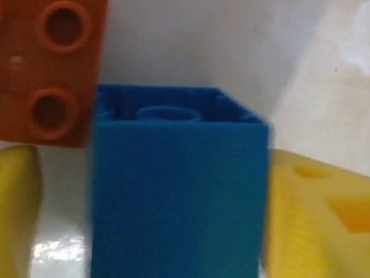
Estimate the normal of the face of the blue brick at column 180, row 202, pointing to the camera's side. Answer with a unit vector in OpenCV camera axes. x=0.25, y=0.27, z=-0.93
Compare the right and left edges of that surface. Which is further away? Right.
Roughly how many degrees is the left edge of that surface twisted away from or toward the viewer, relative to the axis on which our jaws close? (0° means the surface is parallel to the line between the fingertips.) Toward by 10 degrees.
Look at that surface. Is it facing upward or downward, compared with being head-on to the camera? Down.
